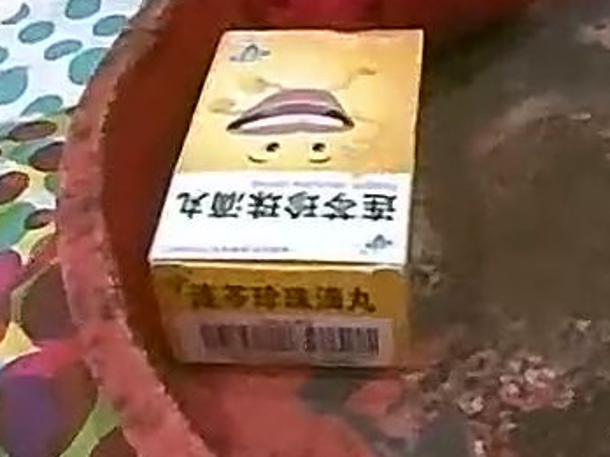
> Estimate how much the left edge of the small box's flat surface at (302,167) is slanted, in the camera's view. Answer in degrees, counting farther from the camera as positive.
8
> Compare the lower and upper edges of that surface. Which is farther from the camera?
the upper edge
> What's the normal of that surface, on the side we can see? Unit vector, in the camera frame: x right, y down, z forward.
(-0.09, -0.74, -0.67)
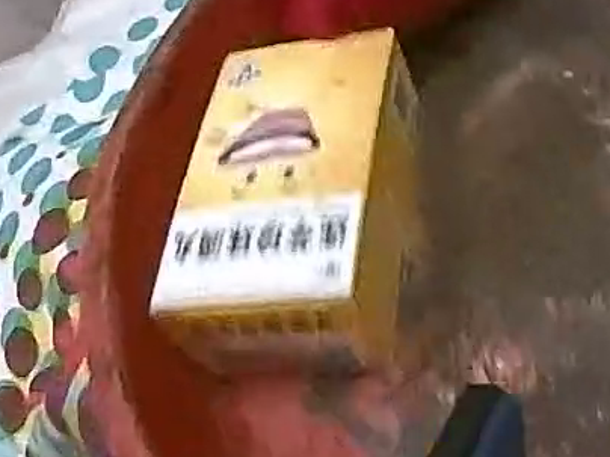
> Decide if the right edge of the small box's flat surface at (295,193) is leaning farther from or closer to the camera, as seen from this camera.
closer to the camera
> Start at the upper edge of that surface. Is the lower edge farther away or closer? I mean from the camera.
closer
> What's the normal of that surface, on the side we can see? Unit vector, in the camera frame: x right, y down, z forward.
(-0.35, -0.61, -0.71)
